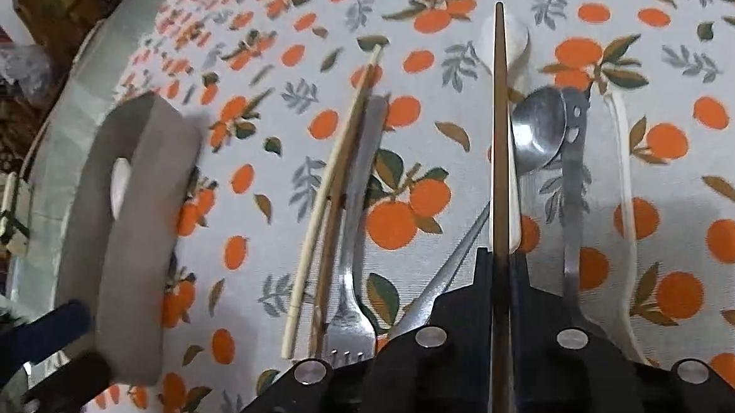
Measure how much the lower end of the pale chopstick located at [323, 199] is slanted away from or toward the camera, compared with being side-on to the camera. Toward by 16°.
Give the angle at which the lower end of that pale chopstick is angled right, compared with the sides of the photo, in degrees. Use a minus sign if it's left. -18
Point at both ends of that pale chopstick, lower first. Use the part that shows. [283, 358] and [383, 45]
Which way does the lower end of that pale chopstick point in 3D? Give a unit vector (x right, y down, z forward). (-0.28, 0.93, -0.25)
